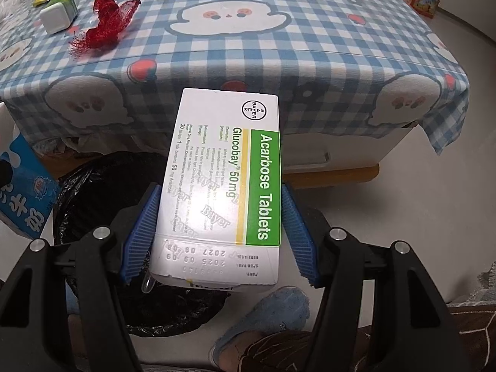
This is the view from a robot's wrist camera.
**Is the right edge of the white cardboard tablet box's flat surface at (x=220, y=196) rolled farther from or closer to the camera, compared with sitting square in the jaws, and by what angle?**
0 deg

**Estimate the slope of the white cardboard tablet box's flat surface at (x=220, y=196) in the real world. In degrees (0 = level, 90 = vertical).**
2 deg

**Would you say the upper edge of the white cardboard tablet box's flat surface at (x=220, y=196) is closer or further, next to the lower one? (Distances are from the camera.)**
further

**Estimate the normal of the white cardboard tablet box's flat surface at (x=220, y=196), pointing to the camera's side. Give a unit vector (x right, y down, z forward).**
[0.10, -0.31, -0.94]

